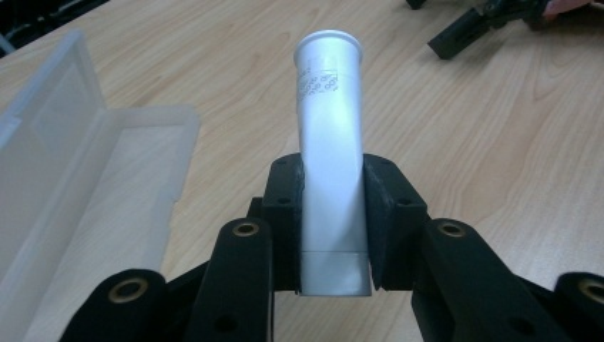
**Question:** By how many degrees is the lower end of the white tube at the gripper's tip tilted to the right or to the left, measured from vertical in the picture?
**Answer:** 1° right

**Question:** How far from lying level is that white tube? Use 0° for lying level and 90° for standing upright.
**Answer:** 18°

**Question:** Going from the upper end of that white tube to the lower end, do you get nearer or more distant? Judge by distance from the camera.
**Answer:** Nearer

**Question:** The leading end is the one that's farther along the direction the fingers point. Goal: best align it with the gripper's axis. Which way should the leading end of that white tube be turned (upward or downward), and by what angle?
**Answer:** Turn it 56° down

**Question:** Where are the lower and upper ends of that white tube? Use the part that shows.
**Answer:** (334, 296) and (331, 30)

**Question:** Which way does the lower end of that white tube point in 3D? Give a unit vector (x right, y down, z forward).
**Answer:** [-0.01, 0.96, -0.27]

